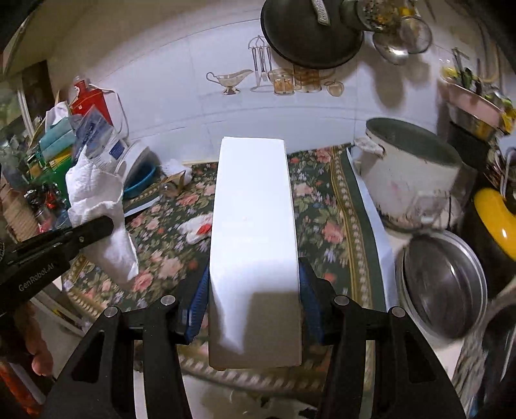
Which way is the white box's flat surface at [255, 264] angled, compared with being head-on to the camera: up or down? up
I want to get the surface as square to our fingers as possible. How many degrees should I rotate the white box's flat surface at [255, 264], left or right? turn it left by 4°
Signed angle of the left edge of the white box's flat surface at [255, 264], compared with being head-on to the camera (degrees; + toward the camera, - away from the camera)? 4
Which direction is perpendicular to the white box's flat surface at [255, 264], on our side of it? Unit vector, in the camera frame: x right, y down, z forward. x=0.08, y=-0.46, z=-0.89
